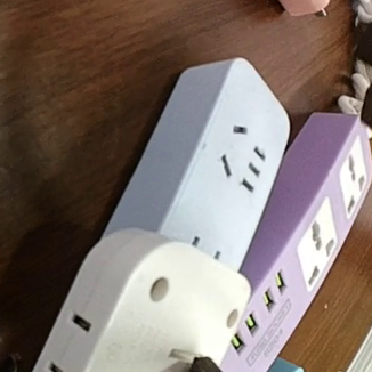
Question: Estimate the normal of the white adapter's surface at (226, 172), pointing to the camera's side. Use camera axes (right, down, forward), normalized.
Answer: x=0.70, y=0.11, z=-0.70

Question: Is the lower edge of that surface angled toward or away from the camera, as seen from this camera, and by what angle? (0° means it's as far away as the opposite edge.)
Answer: away by 8 degrees

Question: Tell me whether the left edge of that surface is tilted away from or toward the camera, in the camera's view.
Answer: toward

